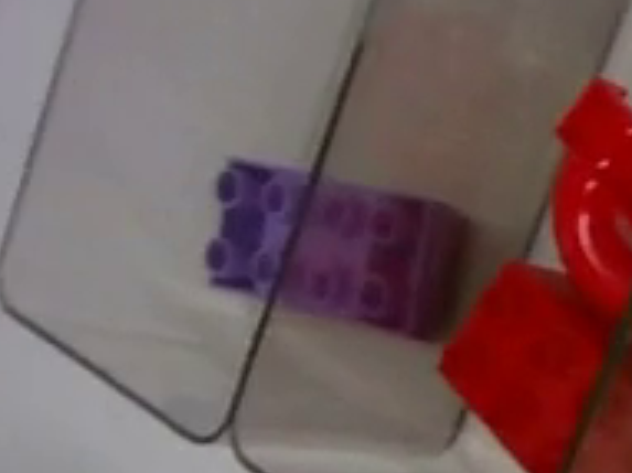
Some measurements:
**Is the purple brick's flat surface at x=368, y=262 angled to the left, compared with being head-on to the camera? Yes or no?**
no

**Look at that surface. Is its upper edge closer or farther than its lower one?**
closer

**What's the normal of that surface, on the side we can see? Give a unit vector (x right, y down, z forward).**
[0.61, 0.36, -0.70]

